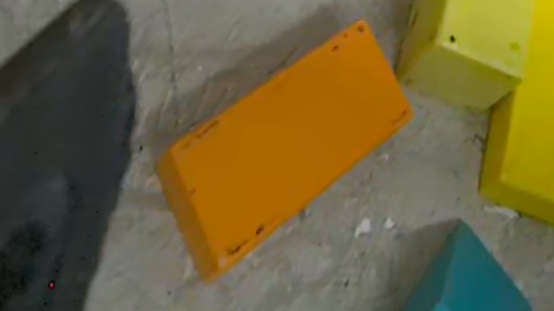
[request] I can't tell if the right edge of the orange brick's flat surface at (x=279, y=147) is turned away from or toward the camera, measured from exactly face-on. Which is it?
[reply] away from the camera
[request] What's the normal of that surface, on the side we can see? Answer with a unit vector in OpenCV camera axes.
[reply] (0.31, -0.22, -0.92)
